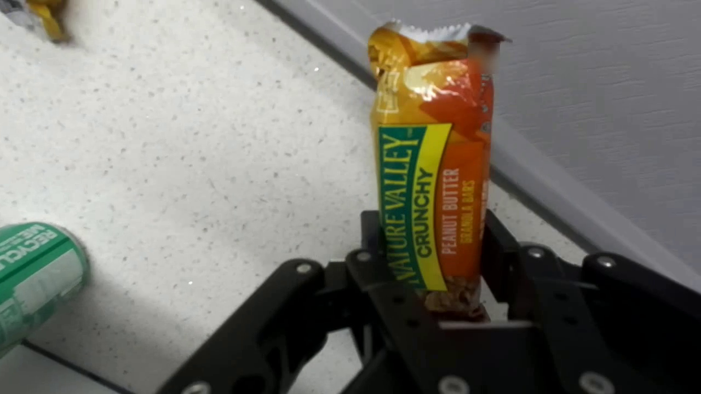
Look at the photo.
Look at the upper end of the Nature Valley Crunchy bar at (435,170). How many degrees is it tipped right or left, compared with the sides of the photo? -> Left by 2 degrees
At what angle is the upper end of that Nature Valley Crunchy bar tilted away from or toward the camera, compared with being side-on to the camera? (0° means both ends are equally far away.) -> Toward by 20 degrees
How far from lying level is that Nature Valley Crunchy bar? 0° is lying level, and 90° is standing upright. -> 2 degrees
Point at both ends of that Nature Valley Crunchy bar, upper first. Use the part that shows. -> (429,16) and (440,318)
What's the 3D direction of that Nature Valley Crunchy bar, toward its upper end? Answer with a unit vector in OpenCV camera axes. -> x=-0.11, y=-0.93, z=-0.35
